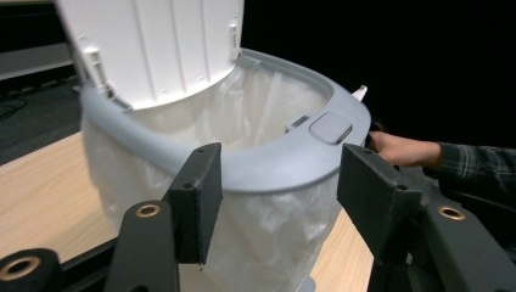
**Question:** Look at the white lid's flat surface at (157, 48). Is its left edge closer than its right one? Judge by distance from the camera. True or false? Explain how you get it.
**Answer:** Normal (right, down, forward): [0.82, 0.32, -0.47]
Result: true

